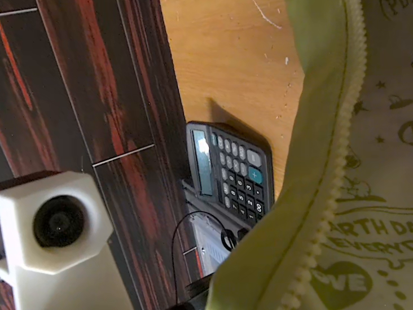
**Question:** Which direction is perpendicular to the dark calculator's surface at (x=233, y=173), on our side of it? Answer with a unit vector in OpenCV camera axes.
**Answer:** (-0.78, 0.36, -0.51)

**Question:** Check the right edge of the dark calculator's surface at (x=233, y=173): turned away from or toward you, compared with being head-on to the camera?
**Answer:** Toward

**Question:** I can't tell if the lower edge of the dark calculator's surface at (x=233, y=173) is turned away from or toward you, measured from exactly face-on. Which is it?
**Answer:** Away

